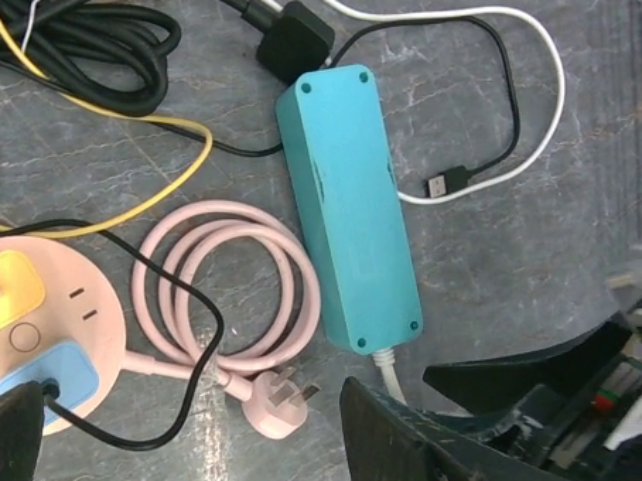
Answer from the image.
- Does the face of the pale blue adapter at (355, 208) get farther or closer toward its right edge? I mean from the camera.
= farther
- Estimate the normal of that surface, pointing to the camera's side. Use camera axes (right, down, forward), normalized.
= [0.47, -0.10, -0.87]
